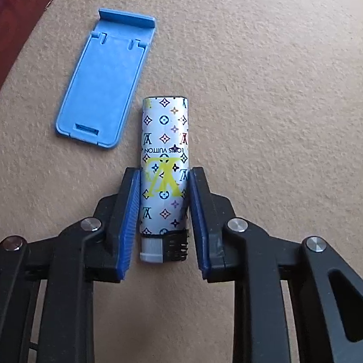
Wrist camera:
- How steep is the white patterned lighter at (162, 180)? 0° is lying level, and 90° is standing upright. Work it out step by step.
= Ends: upper (164, 96); lower (160, 262)
Axis, lower to upper (right, down, forward): x=0.01, y=-0.99, z=0.11
Up: x=0.07, y=0.00, z=-1.00
Result: 6 deg.
